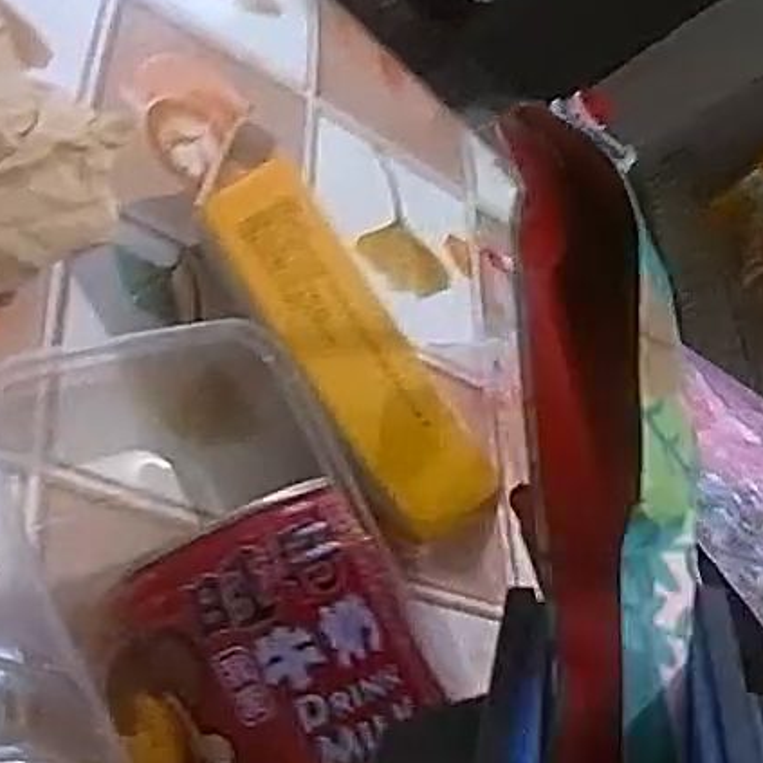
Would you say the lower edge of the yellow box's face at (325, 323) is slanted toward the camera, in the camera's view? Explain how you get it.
Normal (right, down, forward): [0.20, -0.22, -0.96]
Result: yes
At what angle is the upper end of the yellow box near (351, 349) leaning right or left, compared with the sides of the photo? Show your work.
Ends: upper (241, 173); lower (465, 524)
Result: 32 deg left
